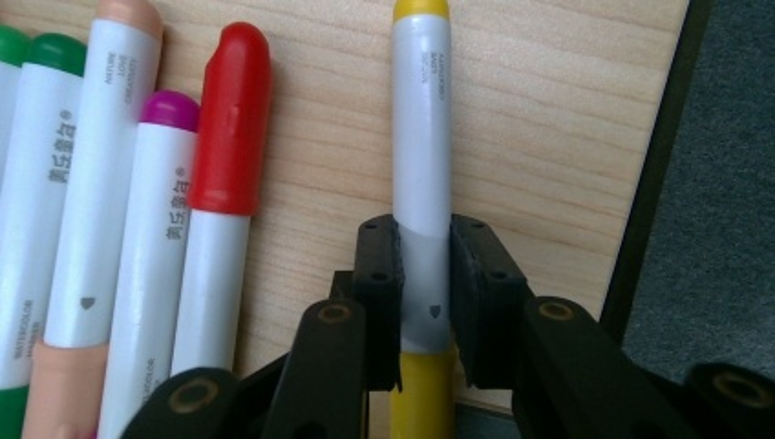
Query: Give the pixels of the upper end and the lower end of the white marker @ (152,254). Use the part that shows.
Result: (174,92) and (129,435)
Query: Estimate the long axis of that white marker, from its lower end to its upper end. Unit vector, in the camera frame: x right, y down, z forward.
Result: [0.14, -0.99, -0.02]
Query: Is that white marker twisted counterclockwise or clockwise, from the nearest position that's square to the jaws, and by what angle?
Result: clockwise by 8 deg
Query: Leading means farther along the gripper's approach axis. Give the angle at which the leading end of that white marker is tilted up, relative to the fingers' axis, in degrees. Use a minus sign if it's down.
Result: 73
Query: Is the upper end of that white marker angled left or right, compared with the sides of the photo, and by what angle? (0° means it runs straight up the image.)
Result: right by 7 deg
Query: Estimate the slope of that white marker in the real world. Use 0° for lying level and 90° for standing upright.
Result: 1 deg
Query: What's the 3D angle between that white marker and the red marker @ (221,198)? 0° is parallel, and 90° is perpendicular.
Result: 2 deg
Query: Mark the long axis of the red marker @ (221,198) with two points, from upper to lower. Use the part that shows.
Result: (247,24) and (197,373)
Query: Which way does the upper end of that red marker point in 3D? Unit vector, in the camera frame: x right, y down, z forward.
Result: [0.16, -0.98, -0.06]
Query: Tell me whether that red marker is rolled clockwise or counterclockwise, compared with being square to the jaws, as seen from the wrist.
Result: clockwise
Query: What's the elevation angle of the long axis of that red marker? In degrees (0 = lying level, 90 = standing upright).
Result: 1 deg
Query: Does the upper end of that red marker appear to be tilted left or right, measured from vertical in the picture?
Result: right
